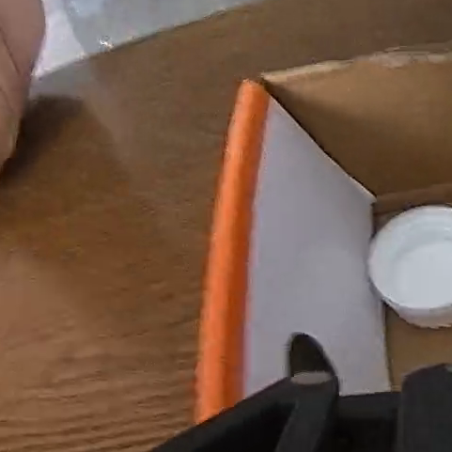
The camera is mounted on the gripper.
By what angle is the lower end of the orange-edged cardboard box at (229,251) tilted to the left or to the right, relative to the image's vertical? 6 deg left
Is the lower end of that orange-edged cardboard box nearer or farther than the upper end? nearer
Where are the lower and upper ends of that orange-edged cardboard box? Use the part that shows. (220,424) and (254,80)
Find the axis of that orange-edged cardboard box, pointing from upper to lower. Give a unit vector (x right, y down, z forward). [-0.11, 0.75, -0.65]
